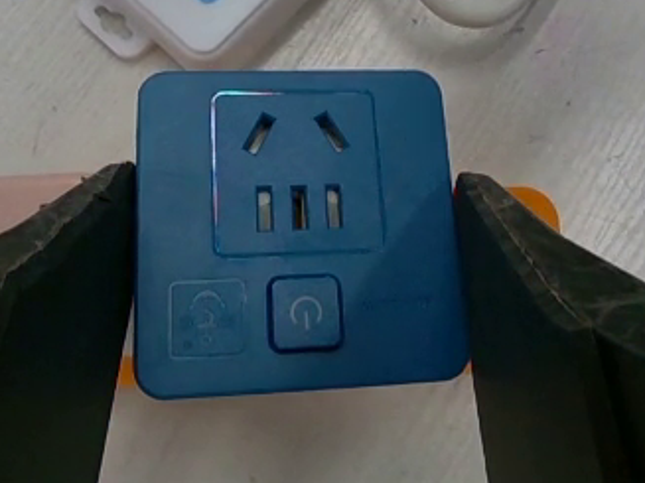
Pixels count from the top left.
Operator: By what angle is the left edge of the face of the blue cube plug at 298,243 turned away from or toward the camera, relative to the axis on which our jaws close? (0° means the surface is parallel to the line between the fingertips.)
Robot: Toward by 7°
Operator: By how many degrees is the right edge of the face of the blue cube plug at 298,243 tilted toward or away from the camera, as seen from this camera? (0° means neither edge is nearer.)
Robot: Away by 5°
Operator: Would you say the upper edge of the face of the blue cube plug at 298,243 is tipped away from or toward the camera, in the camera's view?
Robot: Away
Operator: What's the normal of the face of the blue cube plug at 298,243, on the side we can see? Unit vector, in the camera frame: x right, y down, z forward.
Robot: x=0.11, y=-0.17, z=-0.98
